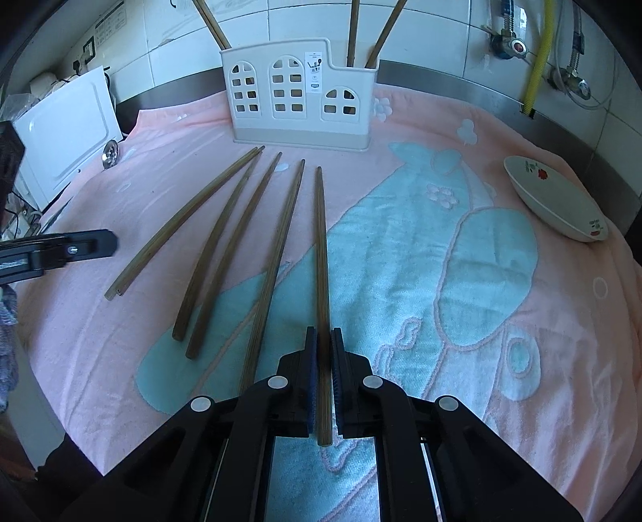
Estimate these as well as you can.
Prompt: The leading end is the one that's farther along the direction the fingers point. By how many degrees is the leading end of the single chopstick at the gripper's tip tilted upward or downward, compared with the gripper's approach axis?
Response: upward by 37°

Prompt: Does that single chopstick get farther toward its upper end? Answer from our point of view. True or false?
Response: true

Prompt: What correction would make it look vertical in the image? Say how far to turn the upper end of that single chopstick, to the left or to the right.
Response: turn it to the right by 2°

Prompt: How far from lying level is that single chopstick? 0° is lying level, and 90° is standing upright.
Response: 1°

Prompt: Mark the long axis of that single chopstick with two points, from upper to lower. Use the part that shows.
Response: (318, 166) and (326, 446)

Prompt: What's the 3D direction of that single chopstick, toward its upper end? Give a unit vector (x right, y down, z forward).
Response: x=-0.02, y=-0.76, z=0.65

